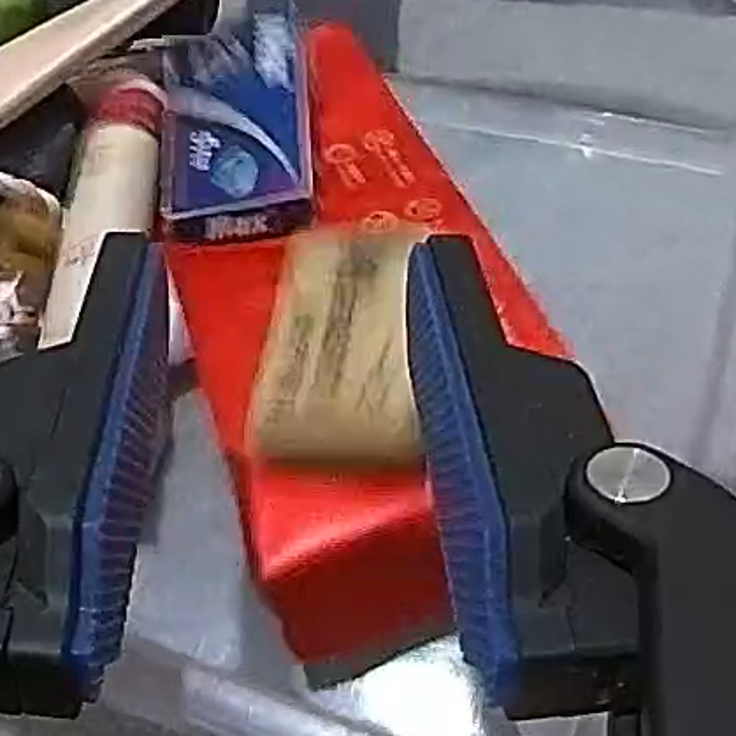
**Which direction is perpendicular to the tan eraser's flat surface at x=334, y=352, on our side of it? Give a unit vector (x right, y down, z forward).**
(-0.12, -0.53, -0.84)

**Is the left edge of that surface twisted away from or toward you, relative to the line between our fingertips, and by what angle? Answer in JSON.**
{"direction": "away", "degrees": 11}

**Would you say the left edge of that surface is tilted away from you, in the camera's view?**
yes

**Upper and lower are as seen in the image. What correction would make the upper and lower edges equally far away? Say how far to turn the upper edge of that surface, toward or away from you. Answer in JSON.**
{"turn": "toward", "degrees": 33}

